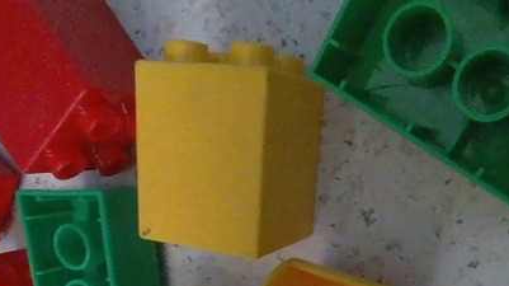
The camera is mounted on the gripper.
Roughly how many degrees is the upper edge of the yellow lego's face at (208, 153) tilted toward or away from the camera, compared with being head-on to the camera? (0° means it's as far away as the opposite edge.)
1° toward
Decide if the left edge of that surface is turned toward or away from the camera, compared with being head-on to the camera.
away
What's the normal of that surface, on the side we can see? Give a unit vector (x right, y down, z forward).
x=-0.46, y=-0.01, z=-0.89
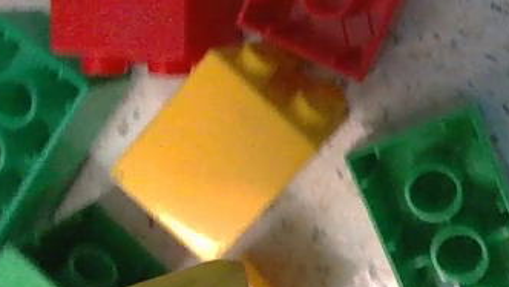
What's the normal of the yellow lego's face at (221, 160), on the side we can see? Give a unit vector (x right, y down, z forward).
x=-0.34, y=0.24, z=-0.91
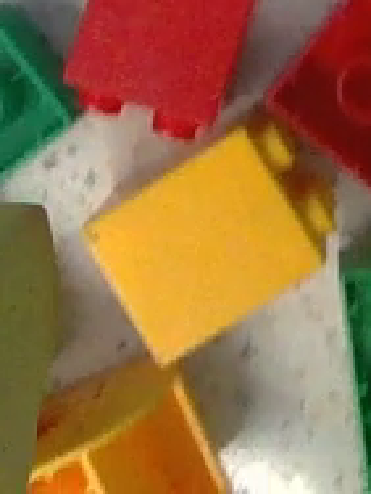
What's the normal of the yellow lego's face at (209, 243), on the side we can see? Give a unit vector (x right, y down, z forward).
x=-0.12, y=0.28, z=-0.95
